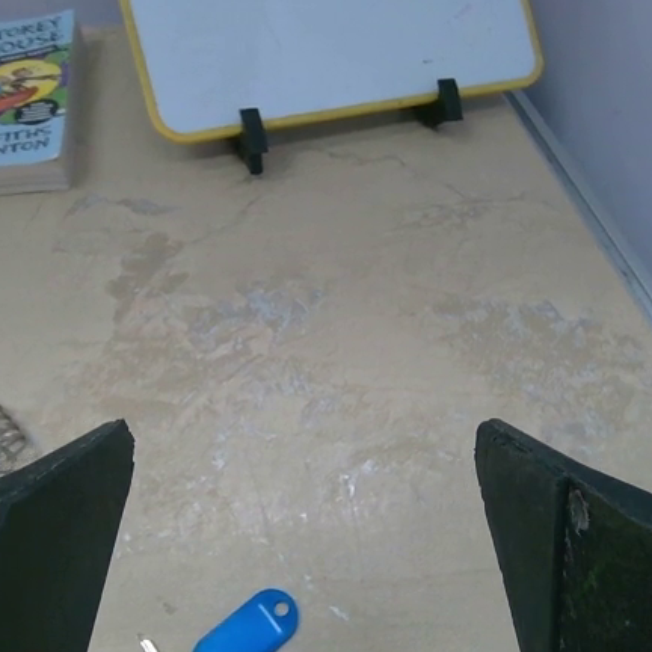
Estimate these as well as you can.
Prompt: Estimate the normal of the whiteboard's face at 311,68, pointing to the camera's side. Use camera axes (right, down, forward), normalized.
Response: x=0.25, y=-0.11, z=-0.96

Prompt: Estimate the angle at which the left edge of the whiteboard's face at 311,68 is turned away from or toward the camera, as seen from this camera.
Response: Toward the camera by 15 degrees

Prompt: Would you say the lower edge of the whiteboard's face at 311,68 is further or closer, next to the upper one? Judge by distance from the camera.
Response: Closer

